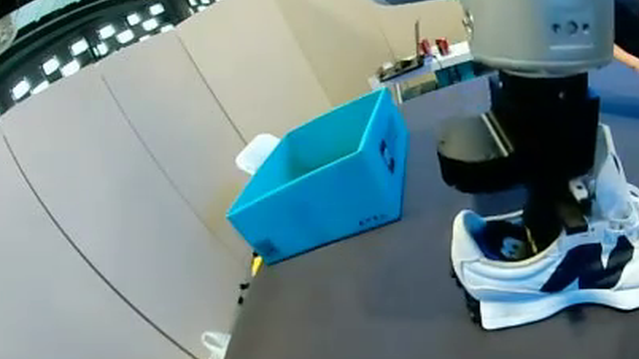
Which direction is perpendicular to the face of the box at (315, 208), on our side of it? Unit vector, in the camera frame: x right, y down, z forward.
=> x=-0.21, y=0.54, z=-0.81
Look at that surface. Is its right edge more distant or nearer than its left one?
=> nearer
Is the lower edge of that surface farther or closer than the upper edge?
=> farther
